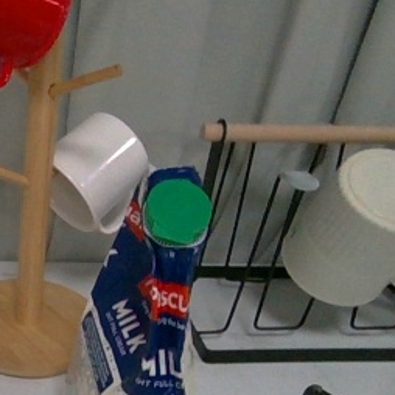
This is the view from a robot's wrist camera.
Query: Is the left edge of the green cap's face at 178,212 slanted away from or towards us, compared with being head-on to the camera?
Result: Towards us
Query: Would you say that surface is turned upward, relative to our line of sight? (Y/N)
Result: Y
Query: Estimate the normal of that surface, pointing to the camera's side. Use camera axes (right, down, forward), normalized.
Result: [0.23, -0.52, -0.82]
